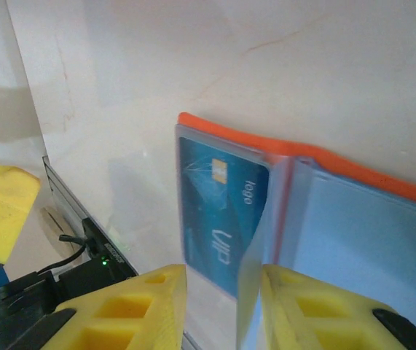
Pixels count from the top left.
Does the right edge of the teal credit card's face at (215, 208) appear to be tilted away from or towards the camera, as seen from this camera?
Towards.
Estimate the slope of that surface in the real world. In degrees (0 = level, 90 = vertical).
3°.
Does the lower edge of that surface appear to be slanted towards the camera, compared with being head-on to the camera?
No.
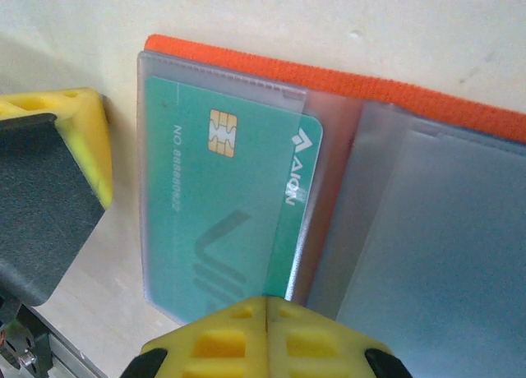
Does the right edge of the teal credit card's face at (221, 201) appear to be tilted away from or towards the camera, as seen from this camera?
Towards.
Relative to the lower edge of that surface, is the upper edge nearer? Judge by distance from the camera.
Yes.
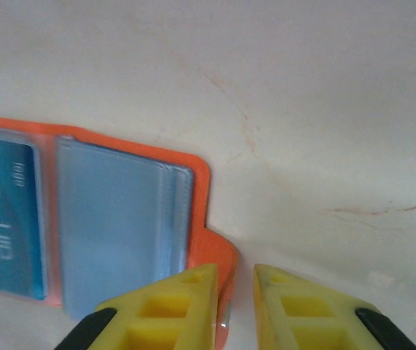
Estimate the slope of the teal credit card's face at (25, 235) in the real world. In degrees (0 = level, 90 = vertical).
10°.
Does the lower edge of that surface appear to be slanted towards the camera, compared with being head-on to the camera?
No.
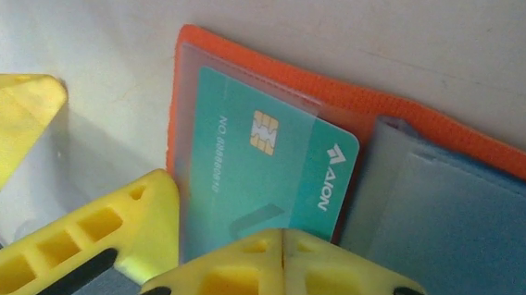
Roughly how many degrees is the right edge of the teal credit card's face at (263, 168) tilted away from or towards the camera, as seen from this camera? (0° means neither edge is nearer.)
Towards by 41°.
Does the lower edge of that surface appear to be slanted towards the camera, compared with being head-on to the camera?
No.
